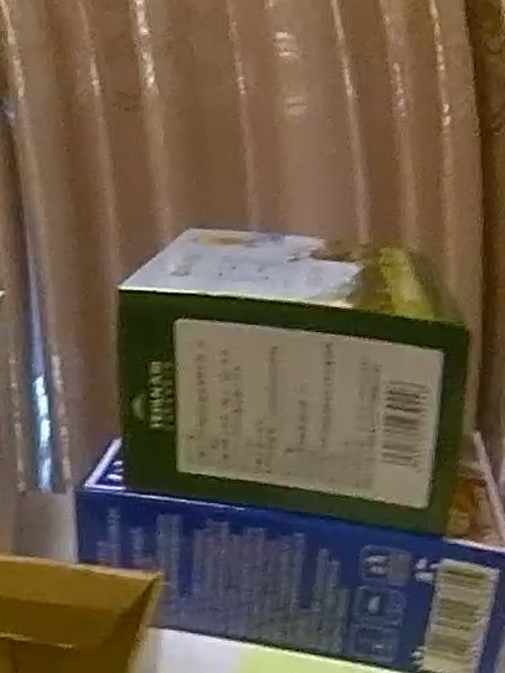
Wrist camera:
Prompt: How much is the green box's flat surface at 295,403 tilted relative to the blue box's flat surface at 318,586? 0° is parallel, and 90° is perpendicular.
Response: 1 degree

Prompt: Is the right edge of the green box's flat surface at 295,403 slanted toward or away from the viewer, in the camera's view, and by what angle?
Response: 4 degrees toward

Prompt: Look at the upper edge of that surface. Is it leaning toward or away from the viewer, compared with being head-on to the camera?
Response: toward

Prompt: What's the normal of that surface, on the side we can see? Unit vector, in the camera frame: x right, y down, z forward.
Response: x=-0.10, y=0.23, z=-0.97

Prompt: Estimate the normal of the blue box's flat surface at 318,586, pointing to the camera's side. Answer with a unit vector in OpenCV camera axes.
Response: x=-0.09, y=0.22, z=-0.97

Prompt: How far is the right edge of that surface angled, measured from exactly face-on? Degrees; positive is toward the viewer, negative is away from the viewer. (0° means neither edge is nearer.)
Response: 4

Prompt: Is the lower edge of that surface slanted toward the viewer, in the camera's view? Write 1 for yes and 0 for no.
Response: 0

